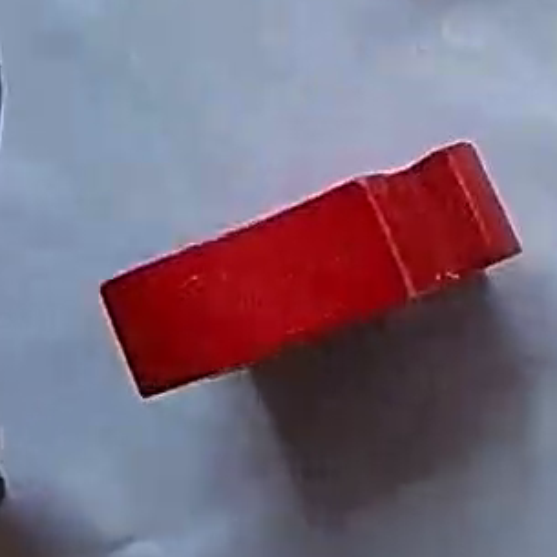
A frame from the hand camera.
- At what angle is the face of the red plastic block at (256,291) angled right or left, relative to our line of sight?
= Left by 20 degrees.
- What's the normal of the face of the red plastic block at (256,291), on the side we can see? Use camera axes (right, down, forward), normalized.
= (-0.32, 0.14, -0.94)
